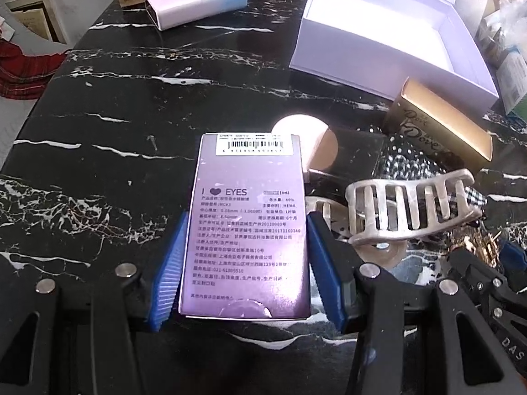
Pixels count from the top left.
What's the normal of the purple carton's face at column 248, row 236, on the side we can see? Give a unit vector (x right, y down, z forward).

[0.05, -0.46, -0.89]

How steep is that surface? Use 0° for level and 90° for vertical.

5°

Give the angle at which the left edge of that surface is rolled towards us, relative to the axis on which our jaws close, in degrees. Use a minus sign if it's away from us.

-1

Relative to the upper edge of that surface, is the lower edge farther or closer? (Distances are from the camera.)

Closer

